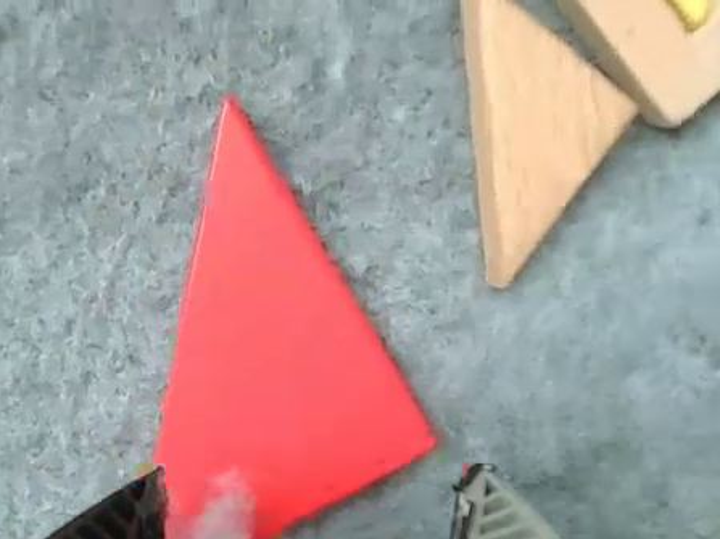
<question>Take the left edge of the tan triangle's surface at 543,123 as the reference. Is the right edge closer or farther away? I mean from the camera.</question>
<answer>Farther away.</answer>
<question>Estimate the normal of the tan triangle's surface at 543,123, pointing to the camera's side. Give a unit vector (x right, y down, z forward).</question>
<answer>[0.22, 0.17, -0.96]</answer>
